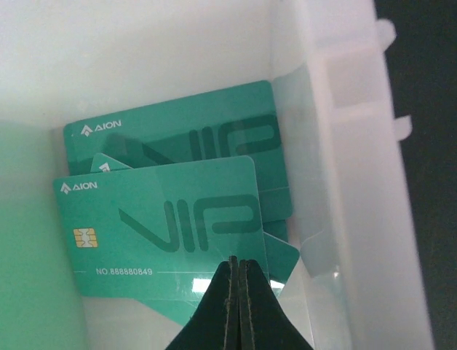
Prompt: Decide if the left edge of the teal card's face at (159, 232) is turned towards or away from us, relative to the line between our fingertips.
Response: away

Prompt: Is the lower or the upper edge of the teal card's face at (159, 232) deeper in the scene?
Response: lower

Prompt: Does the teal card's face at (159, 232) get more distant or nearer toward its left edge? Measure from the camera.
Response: more distant

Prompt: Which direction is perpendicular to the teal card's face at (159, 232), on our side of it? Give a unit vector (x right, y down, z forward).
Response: [-0.24, 0.16, -0.96]

